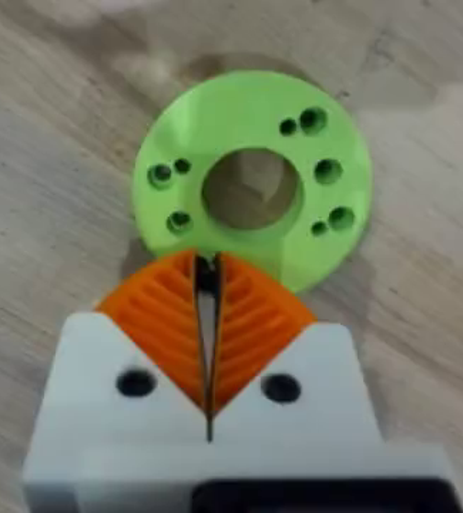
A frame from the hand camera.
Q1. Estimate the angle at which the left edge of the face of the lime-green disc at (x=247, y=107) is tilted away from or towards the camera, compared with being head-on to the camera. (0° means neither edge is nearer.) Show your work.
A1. Normal (right, down, forward): x=0.07, y=0.37, z=-0.93
Result: 6 degrees towards the camera

